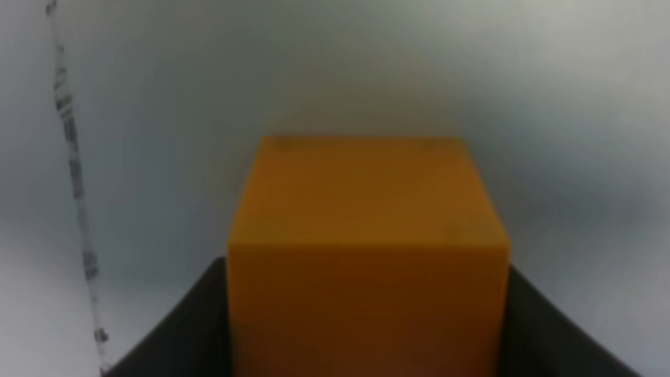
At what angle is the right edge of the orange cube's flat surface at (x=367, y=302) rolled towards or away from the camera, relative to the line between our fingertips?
Away by 1°

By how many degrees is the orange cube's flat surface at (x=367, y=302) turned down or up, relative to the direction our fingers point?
Up by 5°

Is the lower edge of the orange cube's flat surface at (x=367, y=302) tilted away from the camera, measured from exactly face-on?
Yes

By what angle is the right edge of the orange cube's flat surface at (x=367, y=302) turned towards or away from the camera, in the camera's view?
Away by 4°

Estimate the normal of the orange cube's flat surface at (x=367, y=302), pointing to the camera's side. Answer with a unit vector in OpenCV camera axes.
(0.01, 0.40, -0.92)

